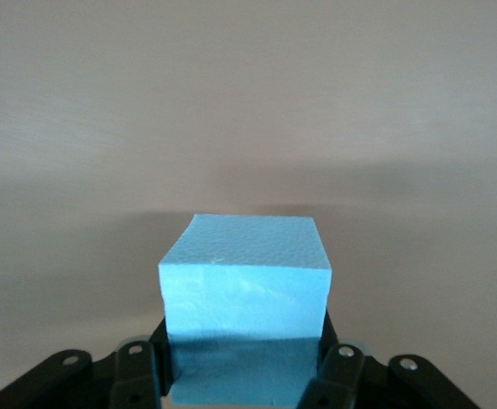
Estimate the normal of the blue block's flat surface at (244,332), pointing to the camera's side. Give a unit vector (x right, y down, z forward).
(-0.03, 0.26, -0.96)
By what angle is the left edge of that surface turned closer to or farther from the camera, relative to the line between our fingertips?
Closer by 2 degrees
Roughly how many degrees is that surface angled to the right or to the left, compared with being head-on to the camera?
Left by 2 degrees
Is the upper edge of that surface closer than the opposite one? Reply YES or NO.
YES
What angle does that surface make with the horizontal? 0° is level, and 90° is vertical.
10 degrees
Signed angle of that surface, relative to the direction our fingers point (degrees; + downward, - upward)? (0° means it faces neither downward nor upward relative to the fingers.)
11
